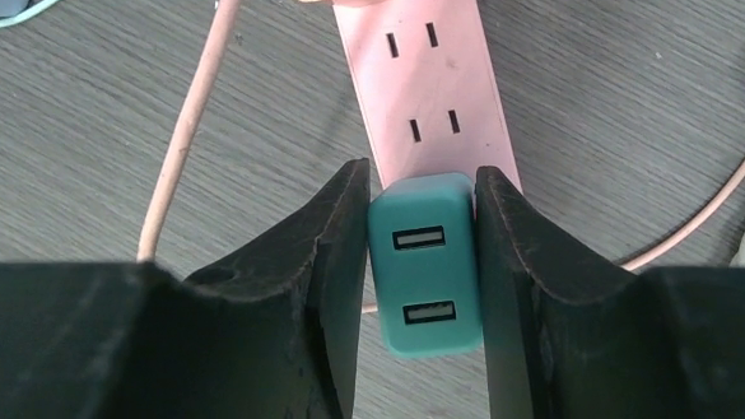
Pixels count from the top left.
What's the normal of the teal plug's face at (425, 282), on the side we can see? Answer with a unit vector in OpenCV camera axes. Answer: [-0.12, 0.21, -0.97]
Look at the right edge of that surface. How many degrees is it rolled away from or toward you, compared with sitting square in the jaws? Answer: Toward by 1 degree
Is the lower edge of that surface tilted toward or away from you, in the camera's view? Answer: Away
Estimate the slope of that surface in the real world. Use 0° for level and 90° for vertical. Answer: 9 degrees
